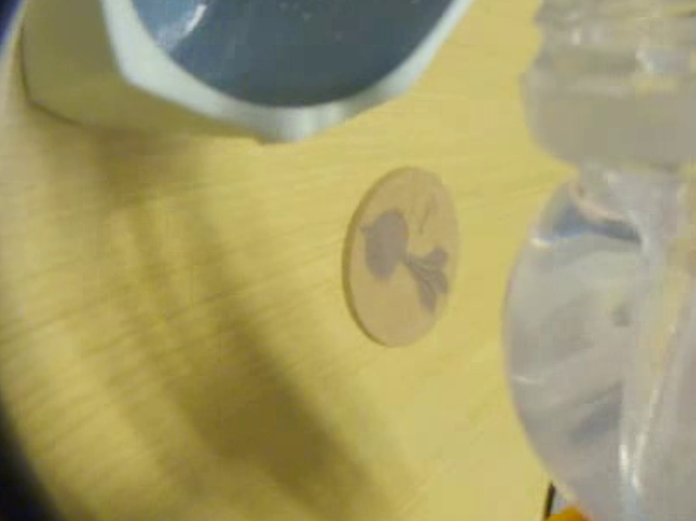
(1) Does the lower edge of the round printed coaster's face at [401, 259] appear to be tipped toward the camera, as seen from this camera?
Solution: no
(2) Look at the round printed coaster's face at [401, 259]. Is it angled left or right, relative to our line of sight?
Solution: right
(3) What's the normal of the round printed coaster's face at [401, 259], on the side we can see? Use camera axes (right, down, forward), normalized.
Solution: x=0.74, y=0.14, z=-0.66
